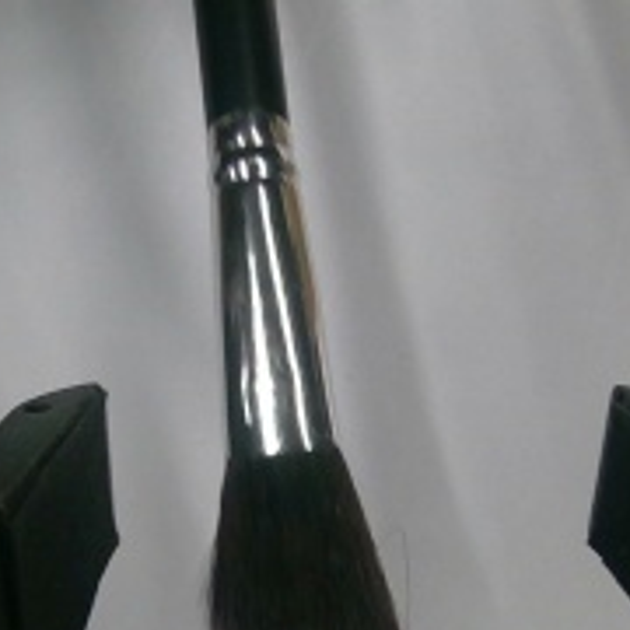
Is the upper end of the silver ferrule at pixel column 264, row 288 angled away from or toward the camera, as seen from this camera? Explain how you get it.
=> Ends: upper column 241, row 113; lower column 285, row 453
Axis, lower to upper (right, down, forward): (-0.13, -0.97, 0.21)
Result: Away.
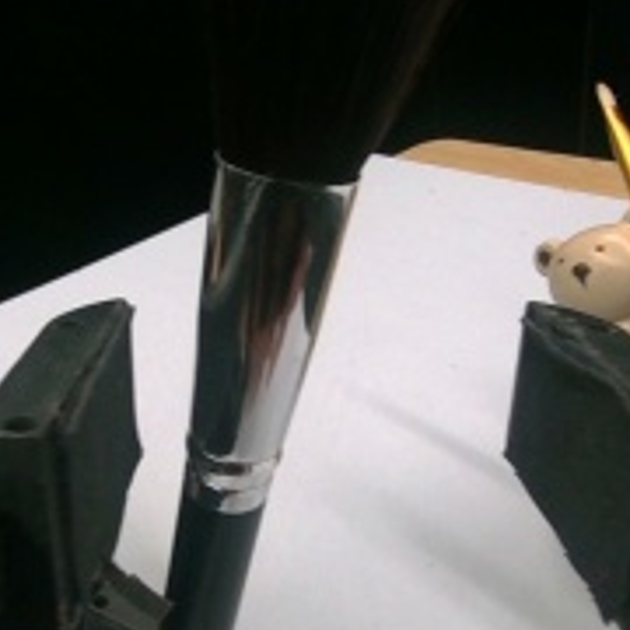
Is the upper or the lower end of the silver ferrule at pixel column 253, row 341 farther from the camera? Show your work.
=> Ends: upper column 282, row 171; lower column 224, row 510
Axis, lower to upper (right, down, forward): (0.18, -0.85, -0.50)
Result: Lower.
